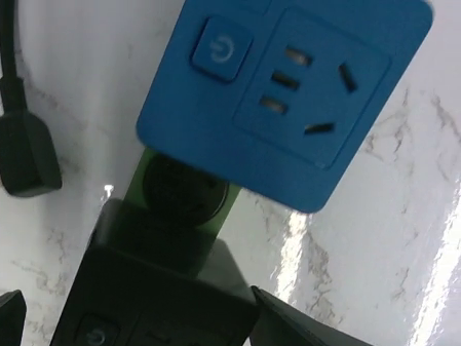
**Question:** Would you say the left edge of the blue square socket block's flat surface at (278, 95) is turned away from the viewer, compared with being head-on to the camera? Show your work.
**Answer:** Normal (right, down, forward): (0.19, 0.14, -0.97)
Result: No.

